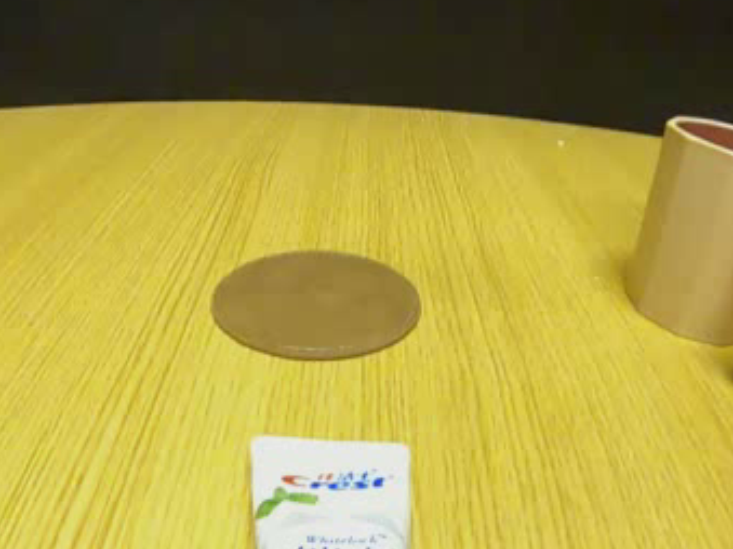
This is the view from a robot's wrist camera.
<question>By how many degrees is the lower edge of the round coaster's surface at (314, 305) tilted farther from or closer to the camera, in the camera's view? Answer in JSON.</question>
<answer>{"direction": "closer", "degrees": 57}</answer>
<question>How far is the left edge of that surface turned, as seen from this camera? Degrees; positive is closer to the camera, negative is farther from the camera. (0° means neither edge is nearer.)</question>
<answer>3</answer>
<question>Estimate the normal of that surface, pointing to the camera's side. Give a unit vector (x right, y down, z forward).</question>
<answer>[0.07, -0.87, -0.49]</answer>
